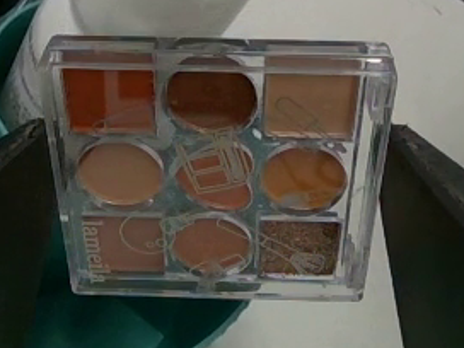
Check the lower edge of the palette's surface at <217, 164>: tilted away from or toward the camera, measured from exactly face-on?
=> Away
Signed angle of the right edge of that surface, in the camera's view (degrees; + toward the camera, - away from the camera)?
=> 3
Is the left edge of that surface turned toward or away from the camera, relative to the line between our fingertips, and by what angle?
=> 0 degrees
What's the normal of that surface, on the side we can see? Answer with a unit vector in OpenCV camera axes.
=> [-0.02, 0.60, -0.80]
